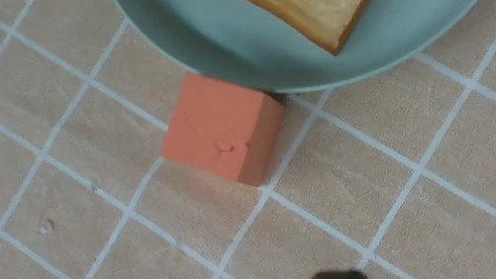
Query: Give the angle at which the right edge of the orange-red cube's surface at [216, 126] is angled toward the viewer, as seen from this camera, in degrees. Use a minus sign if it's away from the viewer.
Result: 16
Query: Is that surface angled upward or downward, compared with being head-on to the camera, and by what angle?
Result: 7° up
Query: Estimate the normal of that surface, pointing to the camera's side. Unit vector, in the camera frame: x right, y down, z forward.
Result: (-0.25, -0.10, -0.96)
